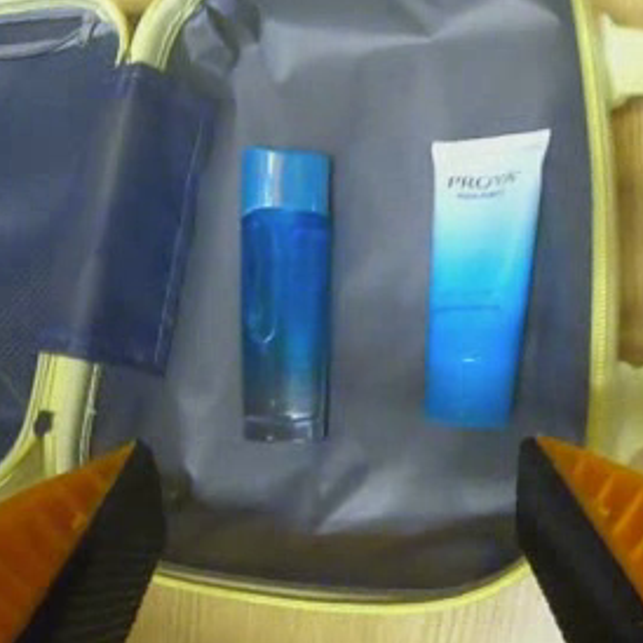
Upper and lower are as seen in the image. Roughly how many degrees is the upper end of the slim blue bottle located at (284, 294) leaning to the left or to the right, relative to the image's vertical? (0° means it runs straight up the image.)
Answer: to the left by 1 degree
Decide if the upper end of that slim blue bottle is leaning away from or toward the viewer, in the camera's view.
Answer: away from the viewer
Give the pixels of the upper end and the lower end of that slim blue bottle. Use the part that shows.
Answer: (282, 146) and (287, 442)
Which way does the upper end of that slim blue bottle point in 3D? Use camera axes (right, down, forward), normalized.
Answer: [-0.03, -0.99, 0.13]
